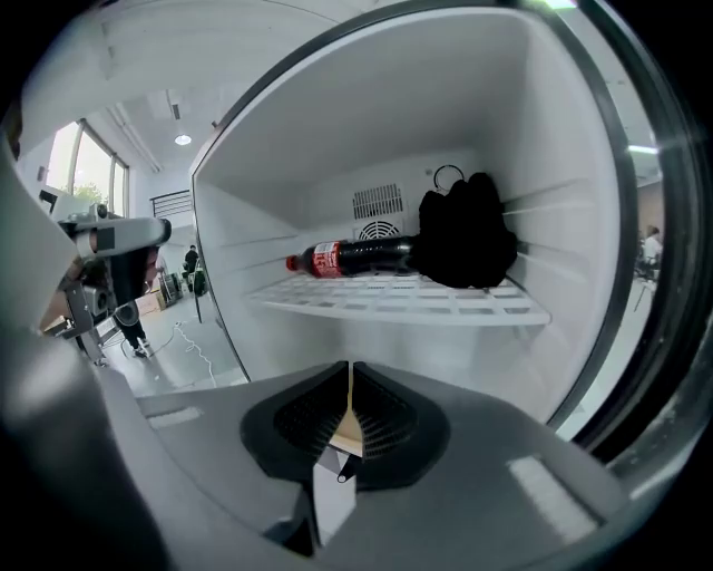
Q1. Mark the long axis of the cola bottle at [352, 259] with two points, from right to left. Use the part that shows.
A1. [419, 252] and [285, 266]

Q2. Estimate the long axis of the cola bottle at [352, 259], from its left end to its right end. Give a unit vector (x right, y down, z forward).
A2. (0.93, -0.04, -0.36)

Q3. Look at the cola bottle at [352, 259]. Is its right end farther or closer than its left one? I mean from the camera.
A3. Closer

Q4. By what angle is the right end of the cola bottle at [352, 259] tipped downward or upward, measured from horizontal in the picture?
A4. Up by 6°

